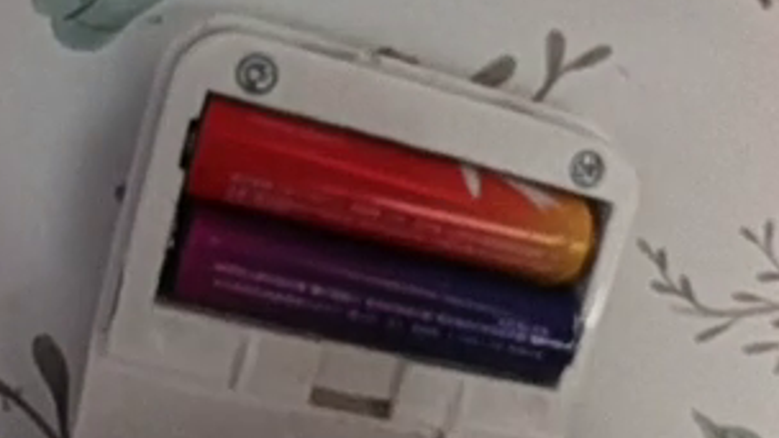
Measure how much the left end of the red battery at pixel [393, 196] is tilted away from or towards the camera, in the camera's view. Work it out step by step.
Ends: left [194, 140]; right [593, 251]
Axis, right to left (right, down, forward): (-0.93, -0.25, -0.25)
Result: towards the camera by 15 deg
